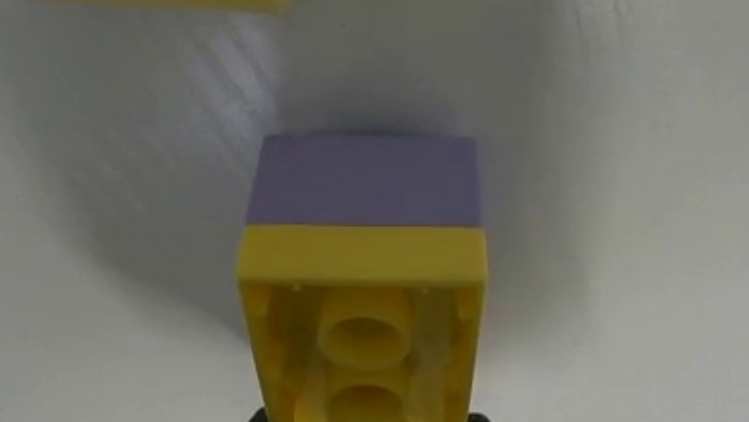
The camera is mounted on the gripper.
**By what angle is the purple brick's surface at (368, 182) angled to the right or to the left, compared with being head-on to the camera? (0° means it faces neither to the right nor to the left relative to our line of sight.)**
to the left by 3 degrees

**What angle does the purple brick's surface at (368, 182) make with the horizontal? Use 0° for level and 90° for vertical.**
89 degrees

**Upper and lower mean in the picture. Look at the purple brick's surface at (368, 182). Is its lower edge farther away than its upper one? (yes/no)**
no

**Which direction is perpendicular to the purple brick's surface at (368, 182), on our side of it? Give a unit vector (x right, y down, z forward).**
x=-0.03, y=-0.72, z=-0.69

